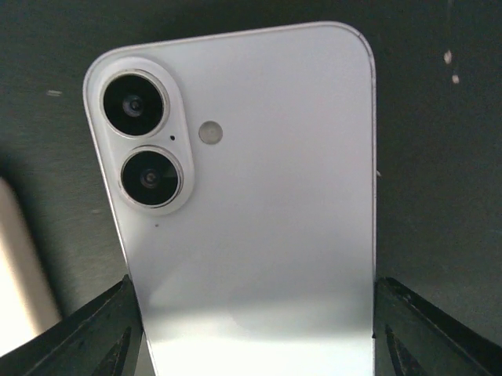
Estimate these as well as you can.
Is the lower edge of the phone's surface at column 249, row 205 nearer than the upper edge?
no
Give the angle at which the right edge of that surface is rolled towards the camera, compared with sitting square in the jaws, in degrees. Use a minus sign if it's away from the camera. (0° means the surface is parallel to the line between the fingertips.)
-2
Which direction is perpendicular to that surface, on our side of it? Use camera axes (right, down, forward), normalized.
x=0.02, y=0.27, z=-0.96
